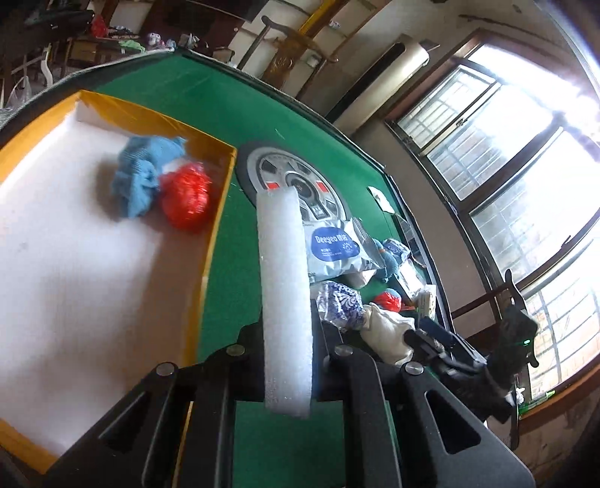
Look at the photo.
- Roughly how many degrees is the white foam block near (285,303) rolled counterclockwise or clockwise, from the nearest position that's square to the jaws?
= 4 degrees CCW
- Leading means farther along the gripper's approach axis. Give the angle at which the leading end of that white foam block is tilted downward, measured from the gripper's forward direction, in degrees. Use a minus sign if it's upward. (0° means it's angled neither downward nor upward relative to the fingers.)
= -61
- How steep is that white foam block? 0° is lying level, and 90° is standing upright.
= 19 degrees
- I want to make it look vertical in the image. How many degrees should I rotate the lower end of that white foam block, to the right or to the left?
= Turn it 3 degrees left
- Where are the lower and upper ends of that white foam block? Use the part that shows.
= (292,417) and (279,188)
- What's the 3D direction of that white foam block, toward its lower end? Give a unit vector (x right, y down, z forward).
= x=0.07, y=0.97, z=-0.25
